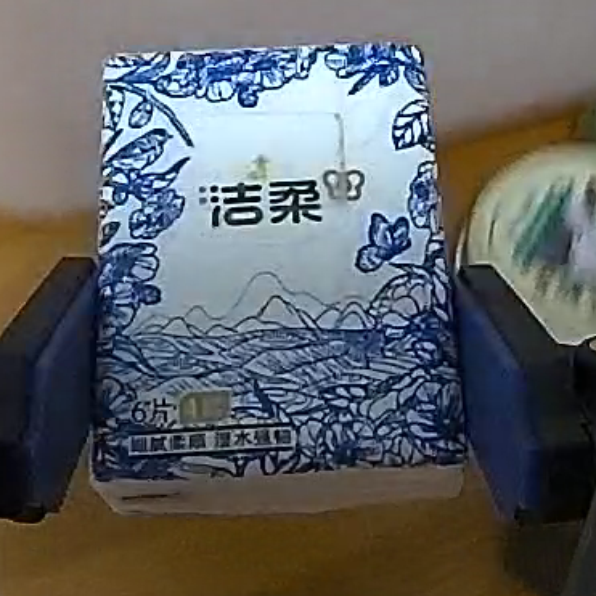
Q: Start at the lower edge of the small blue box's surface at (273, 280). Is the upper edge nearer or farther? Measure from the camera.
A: farther
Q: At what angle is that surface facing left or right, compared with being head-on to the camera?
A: left by 1 degree
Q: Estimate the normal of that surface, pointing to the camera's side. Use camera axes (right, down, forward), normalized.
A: x=0.00, y=-0.36, z=-0.93
